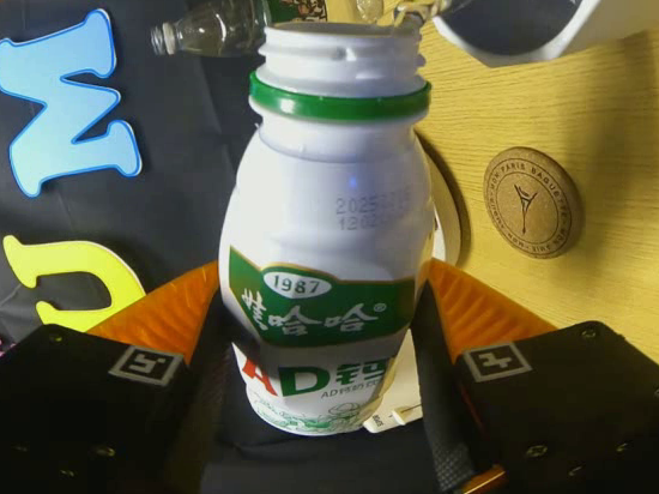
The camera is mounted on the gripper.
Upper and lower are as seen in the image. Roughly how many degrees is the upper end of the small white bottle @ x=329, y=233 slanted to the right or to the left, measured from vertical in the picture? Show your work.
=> Ends: upper x=342, y=23; lower x=314, y=435
Result: Right by 4 degrees
